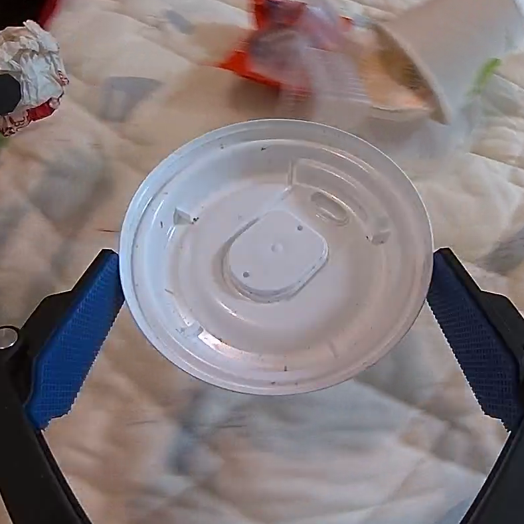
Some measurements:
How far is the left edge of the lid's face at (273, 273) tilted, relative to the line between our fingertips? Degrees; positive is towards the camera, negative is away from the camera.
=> -2
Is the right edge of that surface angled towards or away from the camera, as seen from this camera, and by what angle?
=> 1° towards
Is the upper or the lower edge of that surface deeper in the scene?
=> upper
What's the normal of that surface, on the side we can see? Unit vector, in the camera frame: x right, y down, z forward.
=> [-0.05, -0.28, -0.96]
